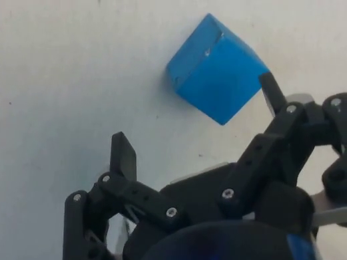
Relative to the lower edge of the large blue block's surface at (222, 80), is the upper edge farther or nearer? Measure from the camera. Nearer.
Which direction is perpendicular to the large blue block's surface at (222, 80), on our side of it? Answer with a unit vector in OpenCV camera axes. (0.05, 0.59, -0.80)
